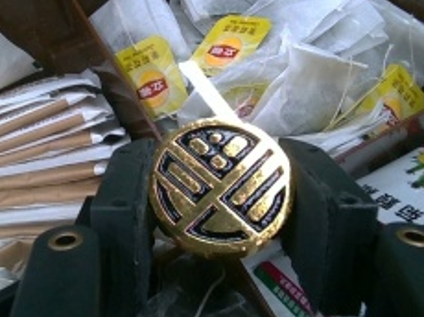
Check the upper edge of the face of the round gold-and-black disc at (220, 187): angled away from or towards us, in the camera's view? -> Away from us
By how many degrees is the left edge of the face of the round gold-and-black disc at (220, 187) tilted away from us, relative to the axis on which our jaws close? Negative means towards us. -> 5
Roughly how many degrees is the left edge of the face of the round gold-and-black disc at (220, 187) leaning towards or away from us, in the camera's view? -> 0°
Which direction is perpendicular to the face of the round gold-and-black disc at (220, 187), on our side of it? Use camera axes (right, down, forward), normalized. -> x=-0.02, y=-0.47, z=-0.88
